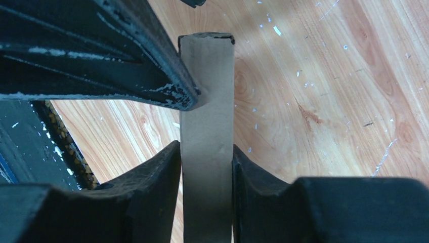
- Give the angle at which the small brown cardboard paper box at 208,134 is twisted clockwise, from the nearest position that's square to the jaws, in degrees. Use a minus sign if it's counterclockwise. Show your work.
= Ends: upper 213,32; lower 203,242
Axis, lower to upper (right, down, forward): x=0.05, y=-0.99, z=-0.12
Fingers: x=0.00, y=-0.77, z=0.64
Result: 4
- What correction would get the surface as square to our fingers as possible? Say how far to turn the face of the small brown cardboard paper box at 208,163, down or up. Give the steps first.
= Normal (right, down, forward): x=0.02, y=0.11, z=-0.99
Fingers: x=0.00, y=-0.77, z=0.64
Result: turn it down by 44°
